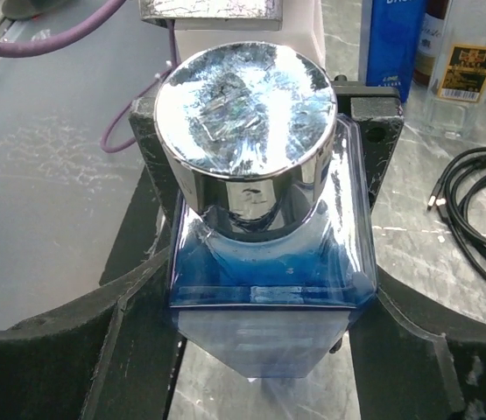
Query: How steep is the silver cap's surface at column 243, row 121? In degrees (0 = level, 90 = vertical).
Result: 5 degrees
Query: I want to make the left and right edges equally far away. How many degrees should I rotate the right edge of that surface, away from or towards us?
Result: turn it 10 degrees away from us
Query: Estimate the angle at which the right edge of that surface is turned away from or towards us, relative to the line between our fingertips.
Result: 3 degrees towards
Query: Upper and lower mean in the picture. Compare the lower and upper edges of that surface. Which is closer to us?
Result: lower
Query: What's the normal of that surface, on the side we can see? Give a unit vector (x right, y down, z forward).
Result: (-0.14, -0.46, -0.88)
